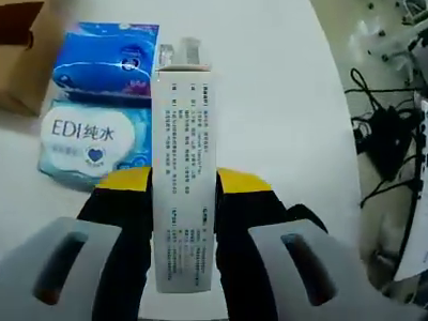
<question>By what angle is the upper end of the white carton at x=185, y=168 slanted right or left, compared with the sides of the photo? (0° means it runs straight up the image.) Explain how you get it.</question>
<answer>Ends: upper x=183, y=39; lower x=184, y=294
Result: 0°</answer>
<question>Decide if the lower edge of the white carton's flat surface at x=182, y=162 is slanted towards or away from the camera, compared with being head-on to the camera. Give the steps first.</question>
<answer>Normal (right, down, forward): [0.17, 0.31, -0.94]
Result: Away</answer>
